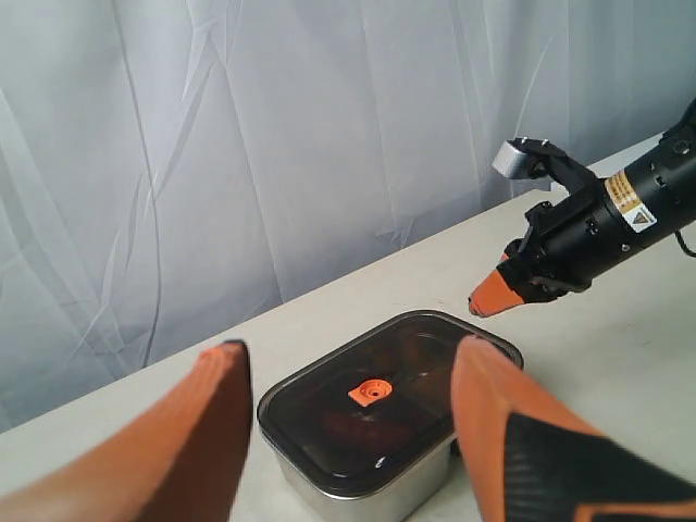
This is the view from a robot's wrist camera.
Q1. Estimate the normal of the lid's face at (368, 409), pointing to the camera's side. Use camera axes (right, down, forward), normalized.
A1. (-0.16, -0.91, -0.39)

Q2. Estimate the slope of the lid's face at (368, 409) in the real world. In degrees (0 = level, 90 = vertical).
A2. 2 degrees

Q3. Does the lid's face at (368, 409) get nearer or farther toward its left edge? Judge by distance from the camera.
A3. farther

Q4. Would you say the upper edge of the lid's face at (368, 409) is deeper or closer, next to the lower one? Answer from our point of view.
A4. deeper

